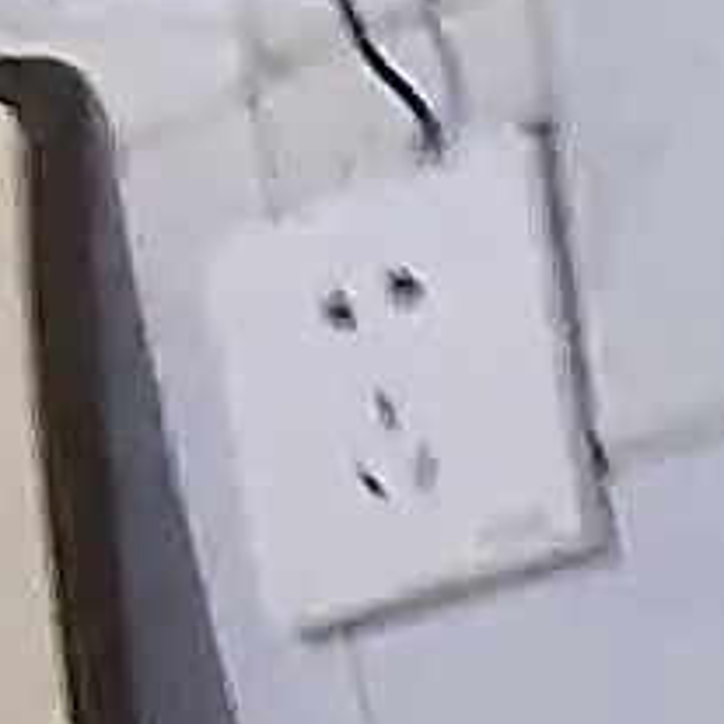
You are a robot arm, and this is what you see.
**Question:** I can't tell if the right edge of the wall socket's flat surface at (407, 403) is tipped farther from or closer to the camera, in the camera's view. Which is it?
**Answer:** closer

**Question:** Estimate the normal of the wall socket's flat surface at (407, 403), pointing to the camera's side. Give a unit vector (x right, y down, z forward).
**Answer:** (-0.63, 0.09, -0.77)

